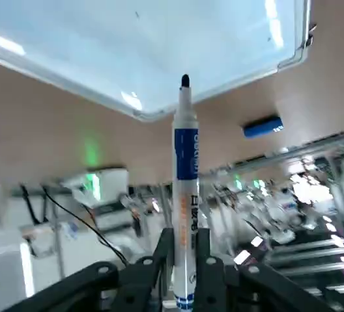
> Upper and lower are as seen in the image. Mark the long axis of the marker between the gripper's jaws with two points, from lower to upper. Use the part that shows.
<185, 309> and <185, 75>
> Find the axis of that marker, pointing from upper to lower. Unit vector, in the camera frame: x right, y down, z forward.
[0.00, 1.00, 0.06]
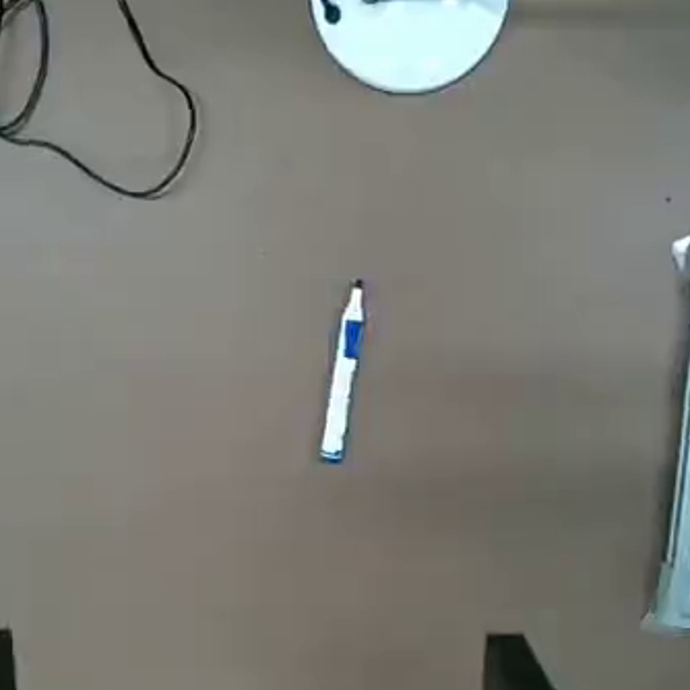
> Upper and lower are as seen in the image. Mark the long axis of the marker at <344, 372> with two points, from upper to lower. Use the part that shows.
<359, 281> and <329, 462>
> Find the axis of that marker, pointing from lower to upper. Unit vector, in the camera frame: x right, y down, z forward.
[0.16, -0.99, -0.03]
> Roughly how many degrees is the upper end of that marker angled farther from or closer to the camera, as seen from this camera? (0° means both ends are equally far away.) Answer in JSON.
{"direction": "closer", "degrees": 3}
